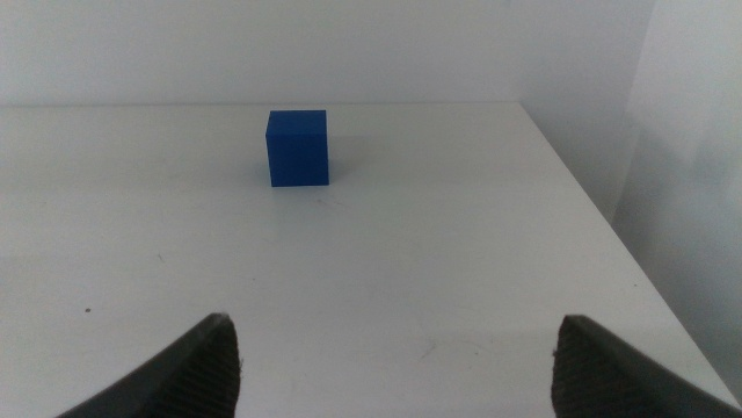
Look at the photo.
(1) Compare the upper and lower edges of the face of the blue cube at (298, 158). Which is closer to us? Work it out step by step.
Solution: Normal (right, down, forward): [0.11, 0.60, -0.79]
Result: upper
